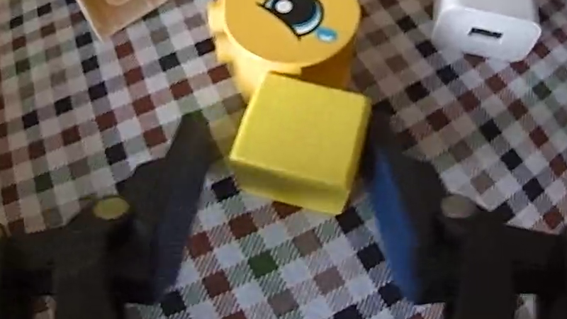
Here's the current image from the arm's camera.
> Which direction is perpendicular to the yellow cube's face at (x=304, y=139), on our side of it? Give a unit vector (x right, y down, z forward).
x=-0.03, y=-0.29, z=-0.96
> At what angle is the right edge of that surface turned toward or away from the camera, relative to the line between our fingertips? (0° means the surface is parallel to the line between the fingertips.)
Toward the camera by 3 degrees.
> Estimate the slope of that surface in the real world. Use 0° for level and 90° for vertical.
3 degrees.
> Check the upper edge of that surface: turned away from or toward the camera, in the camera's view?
Away from the camera.
